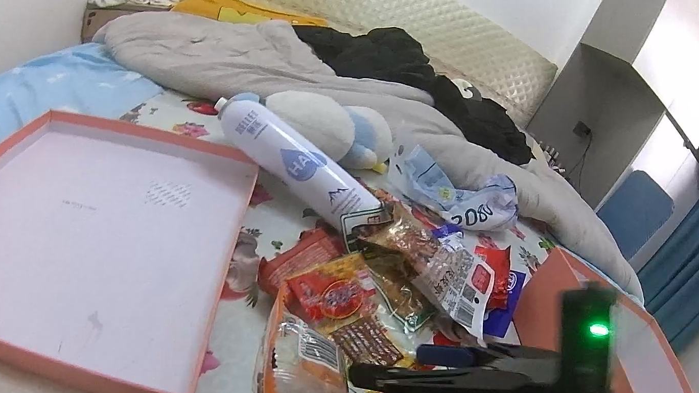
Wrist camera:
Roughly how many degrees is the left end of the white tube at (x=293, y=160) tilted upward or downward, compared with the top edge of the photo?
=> Up by 39°.
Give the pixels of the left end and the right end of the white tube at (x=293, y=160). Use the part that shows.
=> (x=217, y=102) and (x=367, y=223)
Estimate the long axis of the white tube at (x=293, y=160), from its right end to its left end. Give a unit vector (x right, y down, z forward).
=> (-0.75, -0.66, 0.01)
